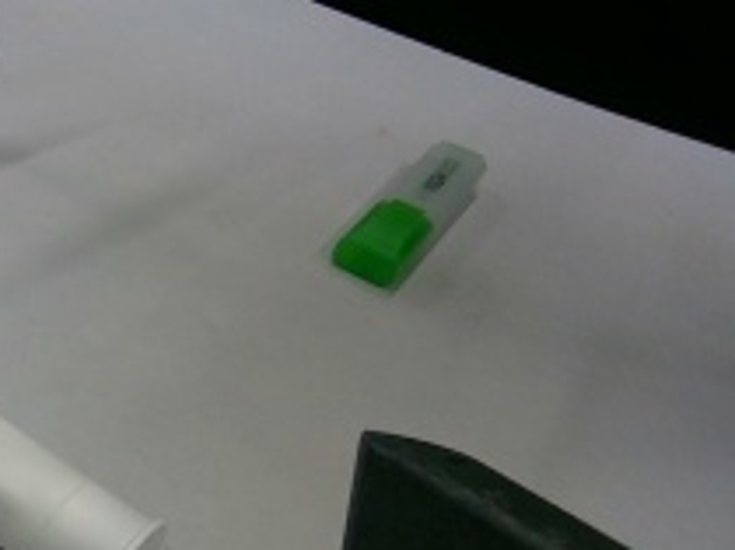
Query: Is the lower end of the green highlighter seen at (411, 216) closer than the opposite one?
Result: Yes
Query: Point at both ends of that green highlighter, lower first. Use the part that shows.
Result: (357, 278) and (469, 148)
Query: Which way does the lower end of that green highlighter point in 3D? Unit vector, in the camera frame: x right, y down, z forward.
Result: x=-0.31, y=0.40, z=-0.86
